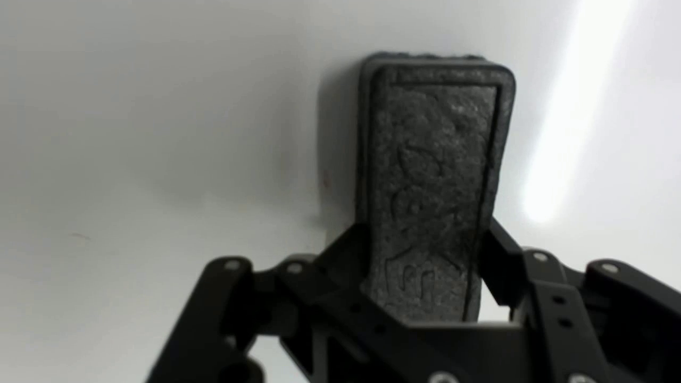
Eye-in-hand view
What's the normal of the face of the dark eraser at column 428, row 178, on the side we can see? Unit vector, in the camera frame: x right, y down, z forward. x=0.01, y=0.32, z=-0.95
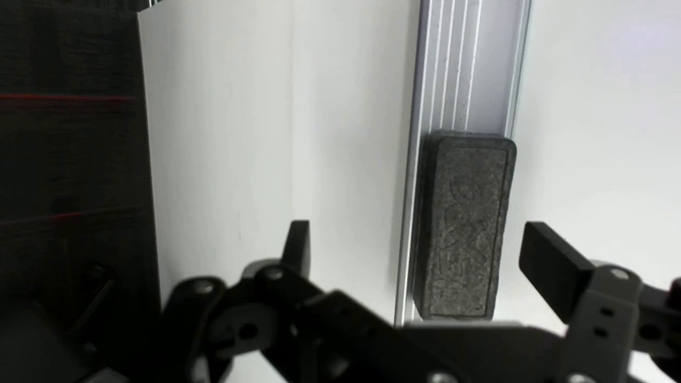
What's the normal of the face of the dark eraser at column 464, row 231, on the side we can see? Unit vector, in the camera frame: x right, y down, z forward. x=0.03, y=0.21, z=-0.98
